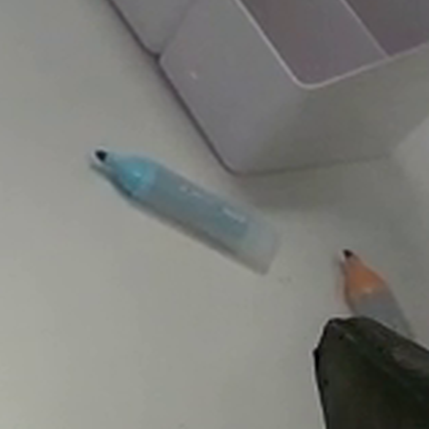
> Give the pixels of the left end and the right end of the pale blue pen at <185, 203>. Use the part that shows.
<95, 155> and <276, 253>
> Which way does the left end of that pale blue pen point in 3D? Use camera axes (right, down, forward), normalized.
[-0.86, -0.47, -0.22]
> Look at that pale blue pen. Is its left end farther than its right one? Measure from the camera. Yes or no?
No.
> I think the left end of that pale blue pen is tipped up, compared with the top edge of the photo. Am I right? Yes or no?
Yes.
